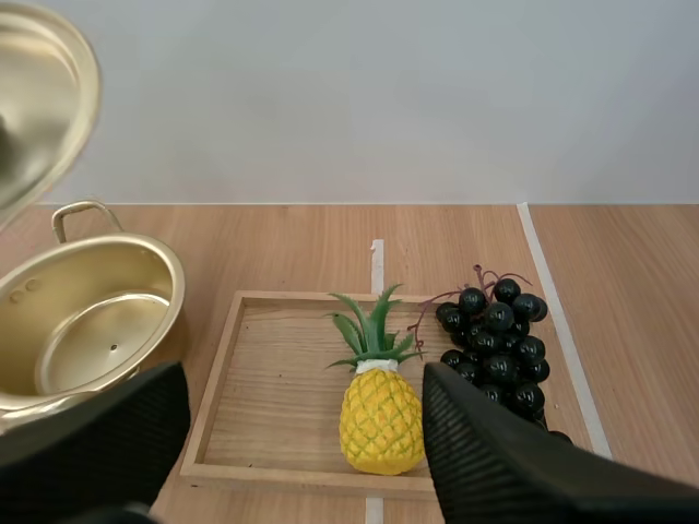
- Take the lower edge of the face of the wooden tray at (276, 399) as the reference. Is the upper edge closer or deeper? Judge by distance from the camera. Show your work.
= Normal (right, down, forward): (-0.05, -0.66, -0.75)
Result: Deeper.
